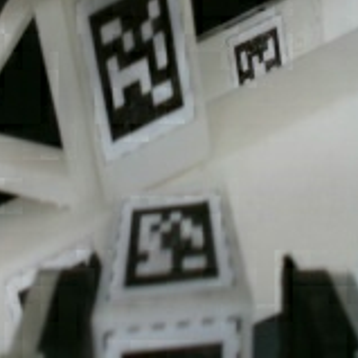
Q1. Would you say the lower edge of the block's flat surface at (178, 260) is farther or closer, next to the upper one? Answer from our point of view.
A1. Closer.

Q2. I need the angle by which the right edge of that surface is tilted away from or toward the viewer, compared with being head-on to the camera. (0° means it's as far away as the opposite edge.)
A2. Toward by 4 degrees.

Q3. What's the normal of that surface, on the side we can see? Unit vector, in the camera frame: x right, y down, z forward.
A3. [-0.04, -0.93, -0.36]

